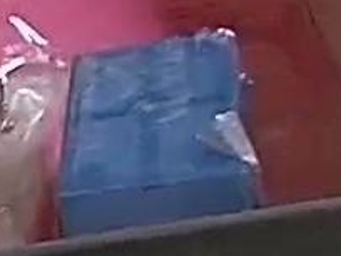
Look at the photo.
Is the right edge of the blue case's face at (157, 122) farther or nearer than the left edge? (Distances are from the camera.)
nearer
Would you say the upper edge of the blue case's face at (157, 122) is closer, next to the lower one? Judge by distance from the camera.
no
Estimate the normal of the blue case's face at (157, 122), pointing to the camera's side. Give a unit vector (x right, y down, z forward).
x=-0.19, y=-0.79, z=-0.59
